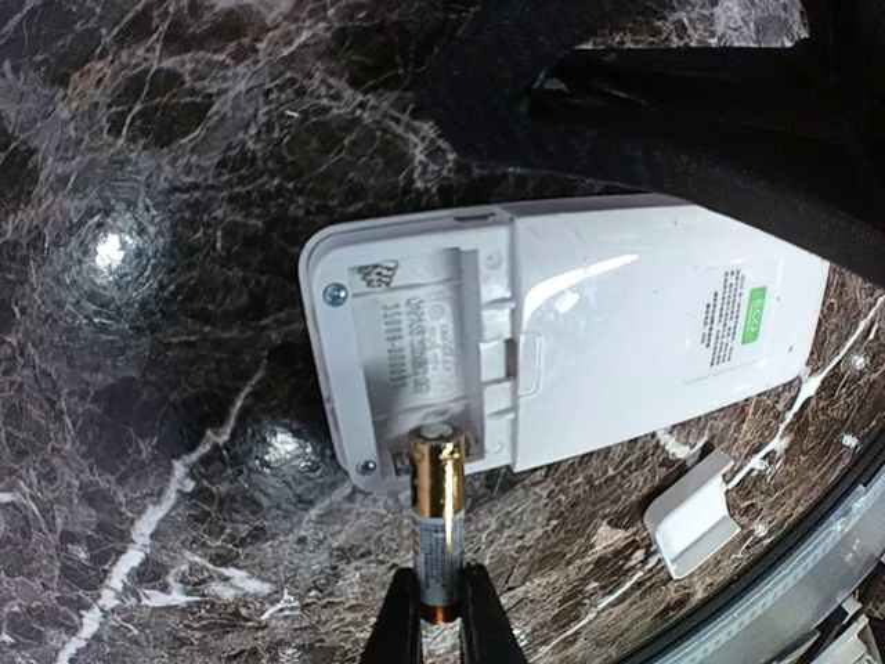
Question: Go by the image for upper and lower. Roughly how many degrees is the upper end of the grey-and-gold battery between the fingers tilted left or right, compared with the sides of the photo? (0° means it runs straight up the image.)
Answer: Left by 1 degree

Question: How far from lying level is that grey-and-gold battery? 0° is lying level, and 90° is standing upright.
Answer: 15 degrees

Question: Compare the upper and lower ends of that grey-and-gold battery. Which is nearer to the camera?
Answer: The upper end

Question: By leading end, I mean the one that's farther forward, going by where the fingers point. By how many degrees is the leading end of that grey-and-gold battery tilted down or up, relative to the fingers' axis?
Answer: Up by 74 degrees

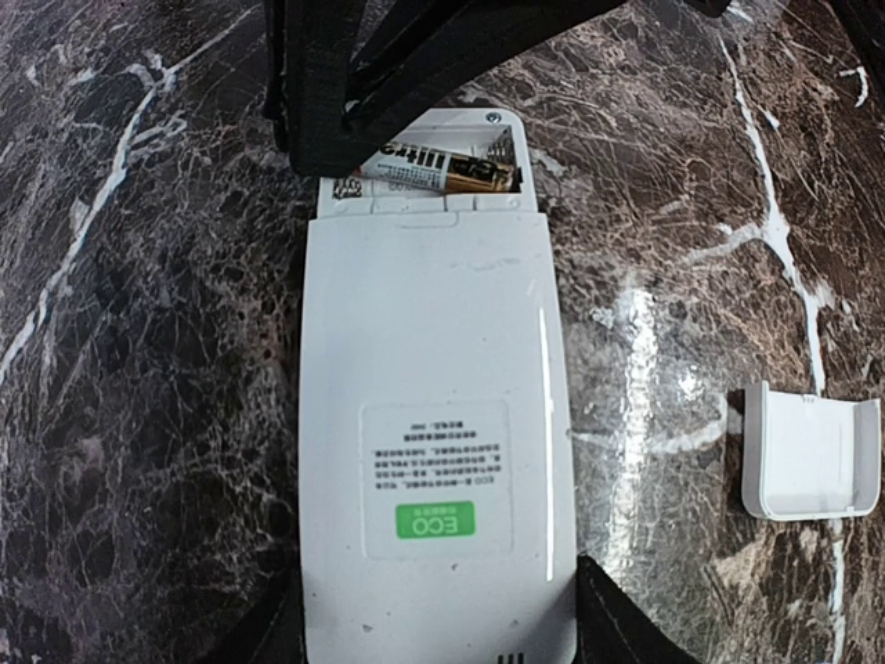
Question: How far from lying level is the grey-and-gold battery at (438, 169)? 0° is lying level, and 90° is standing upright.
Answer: 6 degrees

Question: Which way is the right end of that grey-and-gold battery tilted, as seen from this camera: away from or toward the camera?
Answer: Toward the camera

